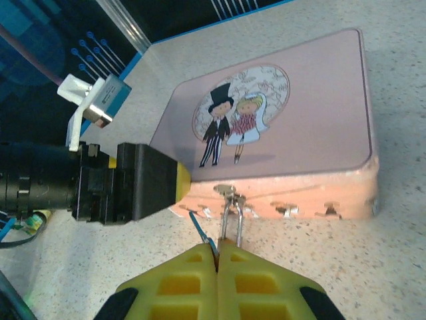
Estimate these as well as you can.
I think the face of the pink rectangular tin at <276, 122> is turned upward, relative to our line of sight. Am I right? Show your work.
Normal (right, down, forward): (-0.49, -0.55, -0.67)
Result: yes
